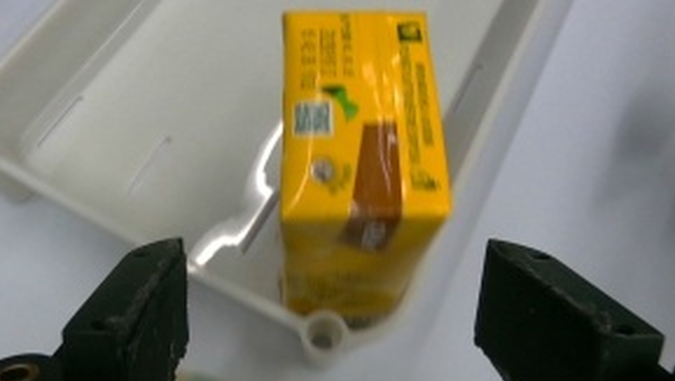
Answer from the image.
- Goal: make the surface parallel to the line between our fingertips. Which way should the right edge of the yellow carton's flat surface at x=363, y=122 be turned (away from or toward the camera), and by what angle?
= Turn it away from the camera by 1 degree.
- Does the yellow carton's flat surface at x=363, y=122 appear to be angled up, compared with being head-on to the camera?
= Yep.
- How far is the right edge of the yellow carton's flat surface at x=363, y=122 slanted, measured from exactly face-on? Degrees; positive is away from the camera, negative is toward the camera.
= 7
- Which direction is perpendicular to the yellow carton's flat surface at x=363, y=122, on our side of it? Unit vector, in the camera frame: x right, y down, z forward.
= x=0.07, y=-0.42, z=-0.90
